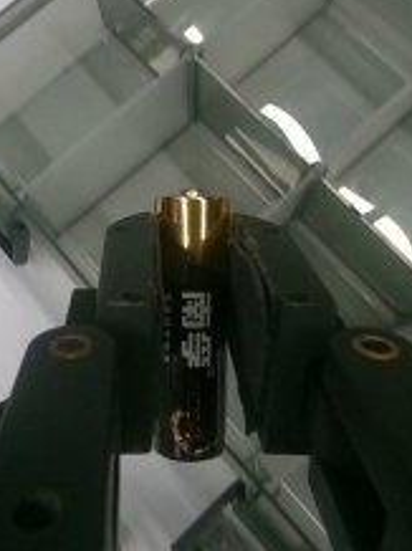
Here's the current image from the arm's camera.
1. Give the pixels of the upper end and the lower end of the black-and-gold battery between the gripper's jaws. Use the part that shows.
x=198, y=190 and x=195, y=460
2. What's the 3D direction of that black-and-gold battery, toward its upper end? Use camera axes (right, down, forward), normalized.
(0.02, -0.98, -0.18)
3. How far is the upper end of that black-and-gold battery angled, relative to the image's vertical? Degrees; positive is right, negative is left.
1
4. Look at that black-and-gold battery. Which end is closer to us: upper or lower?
the upper end
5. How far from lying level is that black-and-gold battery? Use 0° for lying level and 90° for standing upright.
19 degrees
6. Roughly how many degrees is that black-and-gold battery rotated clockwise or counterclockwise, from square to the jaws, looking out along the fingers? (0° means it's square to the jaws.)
0 degrees
